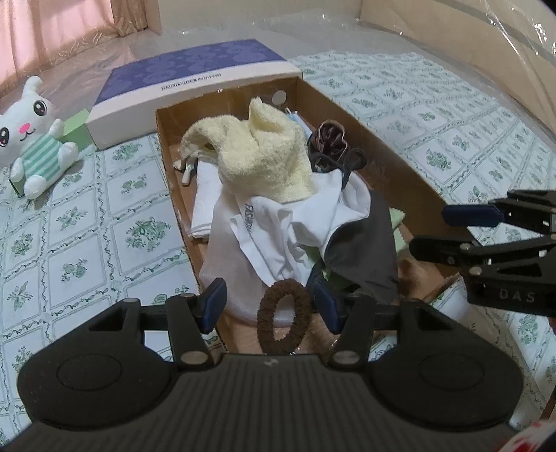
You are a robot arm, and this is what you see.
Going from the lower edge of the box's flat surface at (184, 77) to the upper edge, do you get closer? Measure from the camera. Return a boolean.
false

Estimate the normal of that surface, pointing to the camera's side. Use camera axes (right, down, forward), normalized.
[0.03, -0.57, -0.82]

